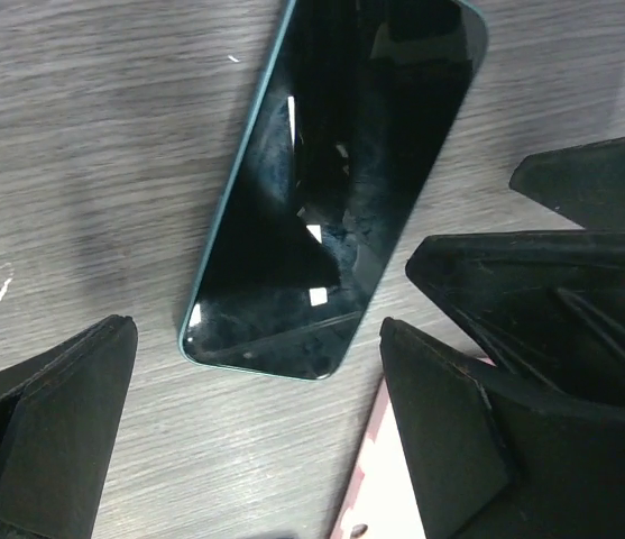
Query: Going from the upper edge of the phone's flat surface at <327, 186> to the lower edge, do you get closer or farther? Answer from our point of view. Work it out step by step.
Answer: Normal (right, down, forward): (0.32, 0.39, -0.86)
Result: Farther.
